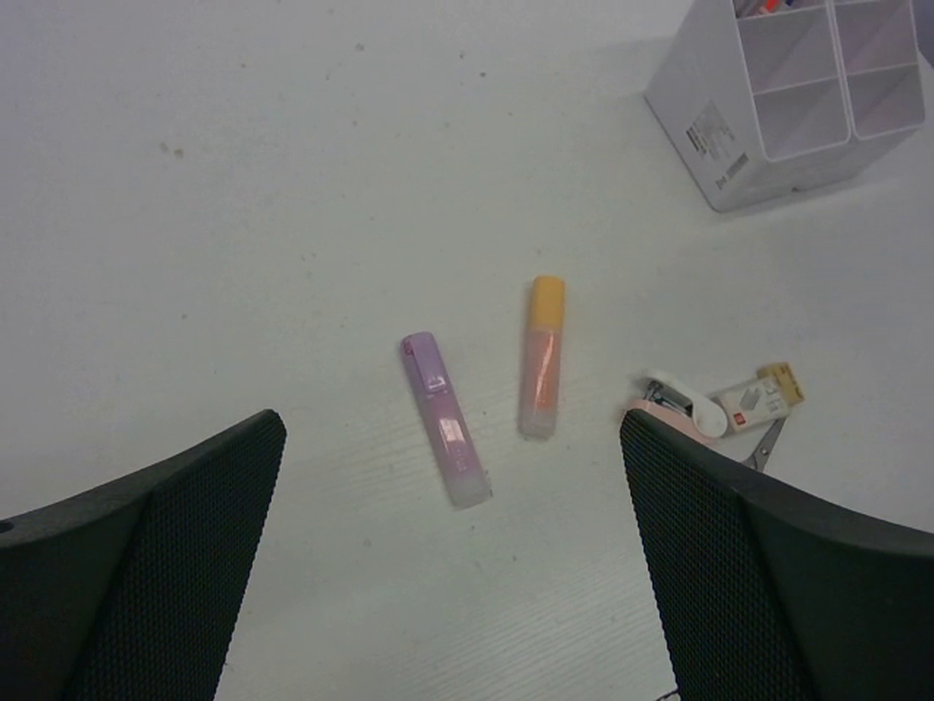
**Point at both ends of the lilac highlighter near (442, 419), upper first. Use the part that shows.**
(413, 334) and (473, 505)

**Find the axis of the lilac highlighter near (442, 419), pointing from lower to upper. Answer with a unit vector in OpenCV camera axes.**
(-0.34, -0.91, 0.22)

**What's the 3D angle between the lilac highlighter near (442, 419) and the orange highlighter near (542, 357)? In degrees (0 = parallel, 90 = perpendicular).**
26°

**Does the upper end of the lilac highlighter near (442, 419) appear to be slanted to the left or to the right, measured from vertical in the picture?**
left

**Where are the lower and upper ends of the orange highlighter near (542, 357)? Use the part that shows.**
(536, 436) and (547, 277)

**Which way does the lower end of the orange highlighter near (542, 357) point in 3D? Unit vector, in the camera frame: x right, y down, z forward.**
(-0.10, 0.94, -0.32)

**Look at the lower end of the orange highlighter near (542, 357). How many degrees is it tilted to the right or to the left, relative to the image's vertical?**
left by 4°

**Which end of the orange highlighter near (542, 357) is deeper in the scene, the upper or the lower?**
upper

